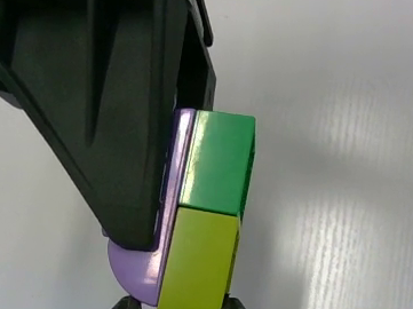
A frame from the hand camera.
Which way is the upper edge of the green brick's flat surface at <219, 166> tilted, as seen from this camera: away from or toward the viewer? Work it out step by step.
Normal (right, down, forward): (-0.04, -0.19, -0.98)
Result: away from the viewer
